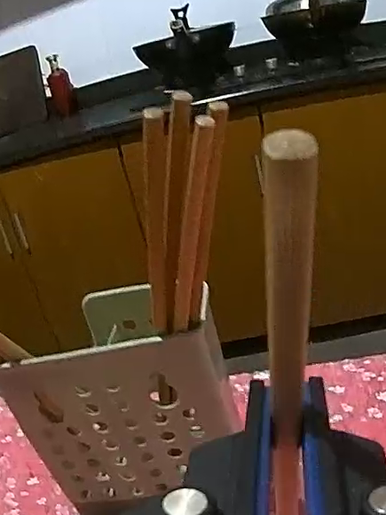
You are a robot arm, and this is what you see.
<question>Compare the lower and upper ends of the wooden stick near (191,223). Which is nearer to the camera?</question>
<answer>Upper</answer>
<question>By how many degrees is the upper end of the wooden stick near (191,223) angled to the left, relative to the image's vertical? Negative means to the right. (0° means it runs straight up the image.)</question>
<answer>-7</answer>
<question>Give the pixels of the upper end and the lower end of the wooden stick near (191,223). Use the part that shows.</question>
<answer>(205,115) and (180,332)</answer>
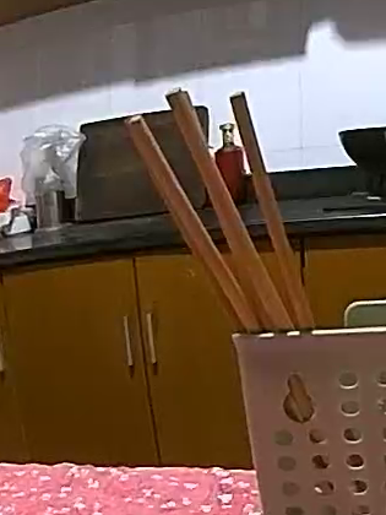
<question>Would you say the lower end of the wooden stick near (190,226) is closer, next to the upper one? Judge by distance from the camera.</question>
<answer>No</answer>
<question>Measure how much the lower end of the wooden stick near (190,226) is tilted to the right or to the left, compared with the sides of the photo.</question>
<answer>30° right</answer>
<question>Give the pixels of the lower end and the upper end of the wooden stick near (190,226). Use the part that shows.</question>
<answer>(256,333) and (129,117)</answer>
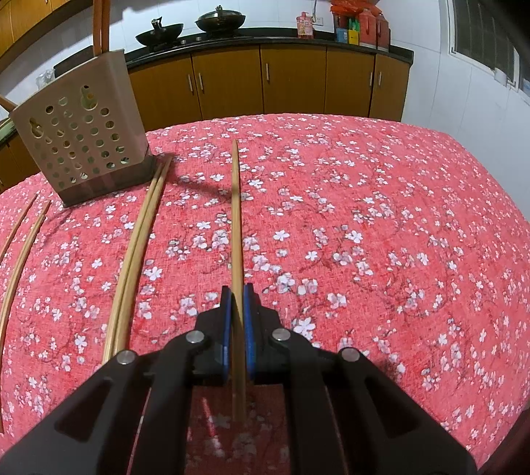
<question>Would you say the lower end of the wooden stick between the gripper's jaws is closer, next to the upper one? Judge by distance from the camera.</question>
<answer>Yes</answer>
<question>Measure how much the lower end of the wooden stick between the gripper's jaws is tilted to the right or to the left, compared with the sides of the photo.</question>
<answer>1° right</answer>
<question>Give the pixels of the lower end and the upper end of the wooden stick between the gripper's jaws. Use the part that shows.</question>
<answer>(240,421) and (235,139)</answer>
